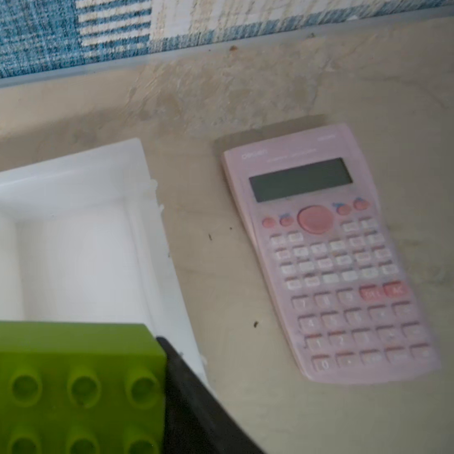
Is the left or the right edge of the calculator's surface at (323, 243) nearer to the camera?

Left.

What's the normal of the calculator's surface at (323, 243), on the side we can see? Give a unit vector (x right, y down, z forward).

x=0.32, y=-0.17, z=-0.93

